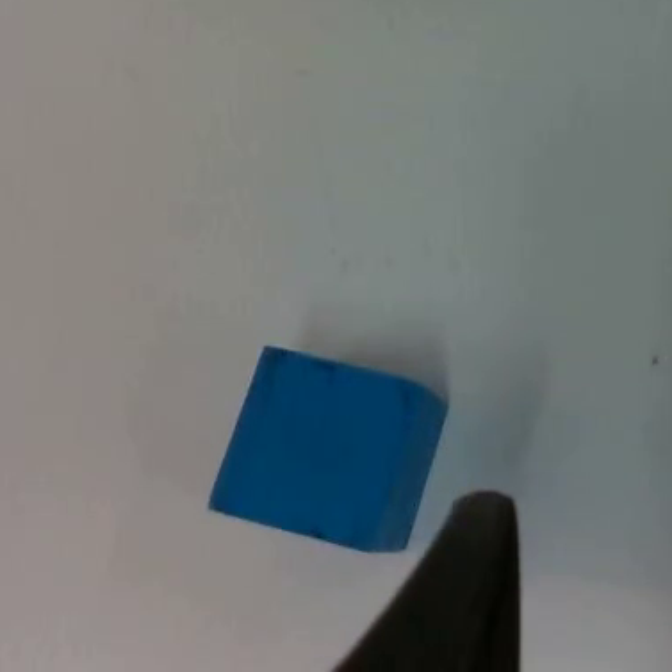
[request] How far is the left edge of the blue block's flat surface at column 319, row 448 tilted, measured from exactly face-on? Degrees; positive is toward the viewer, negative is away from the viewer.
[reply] -17
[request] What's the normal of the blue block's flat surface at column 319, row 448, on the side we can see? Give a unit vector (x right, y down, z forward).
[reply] [-0.27, -0.20, -0.94]
